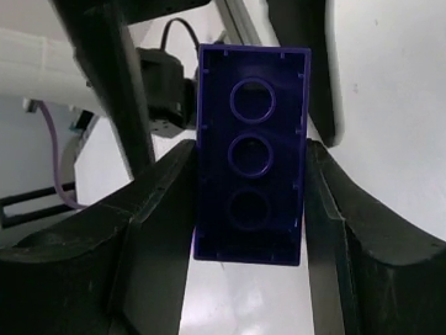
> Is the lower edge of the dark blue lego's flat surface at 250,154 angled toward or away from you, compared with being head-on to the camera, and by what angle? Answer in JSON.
{"direction": "away", "degrees": 6}
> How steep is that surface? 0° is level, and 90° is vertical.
51°
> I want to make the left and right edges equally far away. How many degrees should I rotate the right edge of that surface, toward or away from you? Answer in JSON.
{"turn": "away", "degrees": 5}
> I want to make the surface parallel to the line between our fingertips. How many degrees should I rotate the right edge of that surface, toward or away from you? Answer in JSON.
{"turn": "away", "degrees": 2}
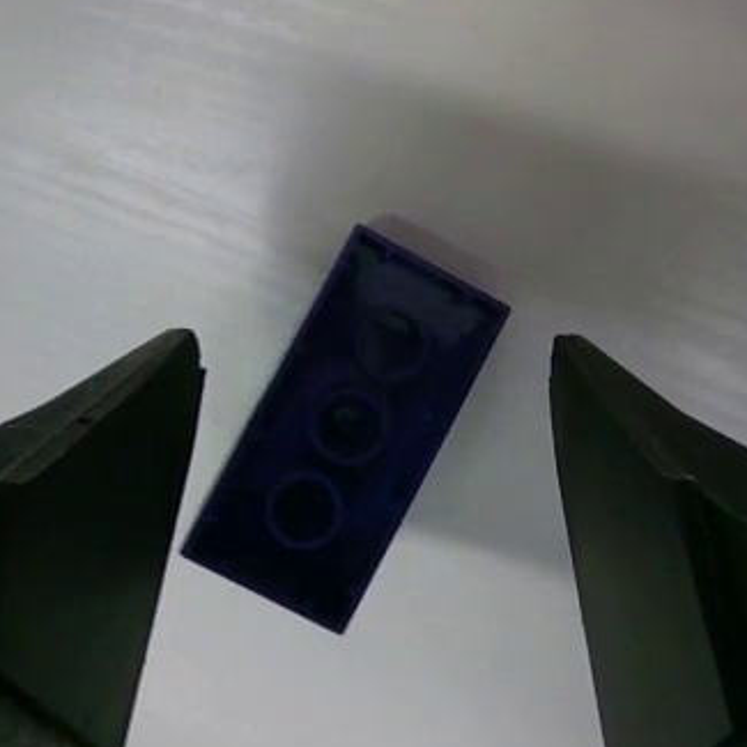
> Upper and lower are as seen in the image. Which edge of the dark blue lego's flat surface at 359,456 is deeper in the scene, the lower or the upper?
lower
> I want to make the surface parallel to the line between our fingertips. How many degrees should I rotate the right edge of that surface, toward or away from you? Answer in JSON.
{"turn": "none", "degrees": 0}
